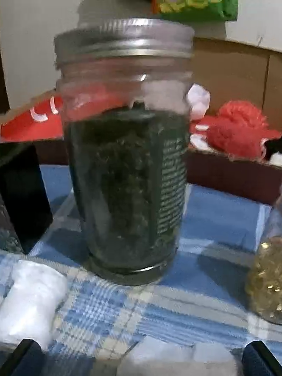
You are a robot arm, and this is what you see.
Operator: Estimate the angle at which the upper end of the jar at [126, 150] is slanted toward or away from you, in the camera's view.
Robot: 27 degrees toward me
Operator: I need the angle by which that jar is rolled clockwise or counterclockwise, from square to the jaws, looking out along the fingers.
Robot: 3 degrees counterclockwise
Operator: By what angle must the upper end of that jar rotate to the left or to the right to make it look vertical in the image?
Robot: turn it 5 degrees to the right
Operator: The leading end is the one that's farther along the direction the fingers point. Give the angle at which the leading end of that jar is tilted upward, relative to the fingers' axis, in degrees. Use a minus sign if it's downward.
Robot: -58
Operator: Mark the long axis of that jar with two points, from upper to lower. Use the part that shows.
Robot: [115, 19] and [137, 284]
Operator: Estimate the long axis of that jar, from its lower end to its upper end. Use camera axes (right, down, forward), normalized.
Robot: x=-0.05, y=-0.87, z=-0.48
